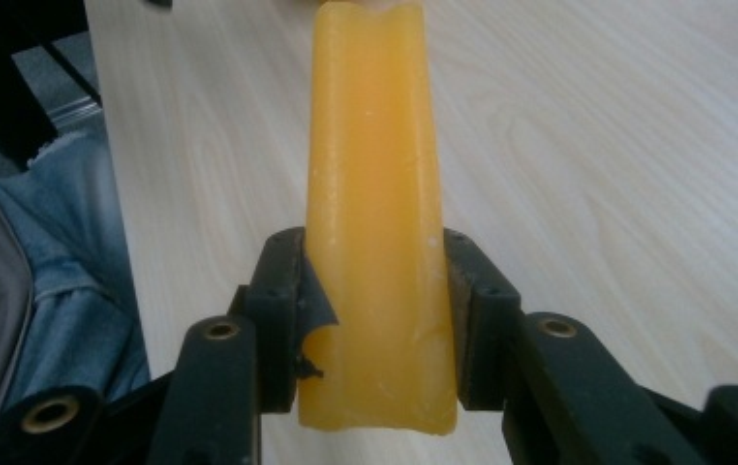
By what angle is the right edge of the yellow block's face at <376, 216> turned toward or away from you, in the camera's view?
2° away.
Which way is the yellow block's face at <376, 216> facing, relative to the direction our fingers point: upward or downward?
Up.
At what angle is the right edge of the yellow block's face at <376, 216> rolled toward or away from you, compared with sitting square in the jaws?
5° toward.
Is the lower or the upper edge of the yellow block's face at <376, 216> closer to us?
Lower.
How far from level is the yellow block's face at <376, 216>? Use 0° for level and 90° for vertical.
7°.
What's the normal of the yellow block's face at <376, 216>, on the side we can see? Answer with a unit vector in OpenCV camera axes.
x=0.01, y=-0.35, z=-0.94
